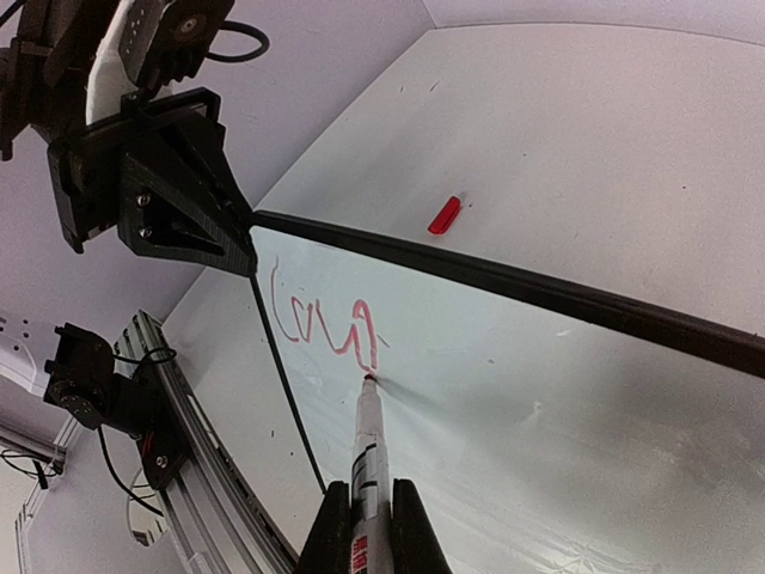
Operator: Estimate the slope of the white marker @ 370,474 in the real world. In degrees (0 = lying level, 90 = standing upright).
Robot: 31°
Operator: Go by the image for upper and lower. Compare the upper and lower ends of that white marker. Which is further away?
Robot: The upper end
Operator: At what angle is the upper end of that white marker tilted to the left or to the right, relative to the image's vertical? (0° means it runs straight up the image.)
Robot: 0°
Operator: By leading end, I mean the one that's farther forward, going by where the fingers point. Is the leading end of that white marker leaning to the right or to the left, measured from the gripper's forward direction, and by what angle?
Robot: 0°
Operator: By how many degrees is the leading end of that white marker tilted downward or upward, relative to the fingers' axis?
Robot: Downward by 9°
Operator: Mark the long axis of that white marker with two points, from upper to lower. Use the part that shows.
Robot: 370,376 and 371,573
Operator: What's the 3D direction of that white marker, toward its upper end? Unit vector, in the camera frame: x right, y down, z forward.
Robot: [-0.03, -0.29, 0.96]
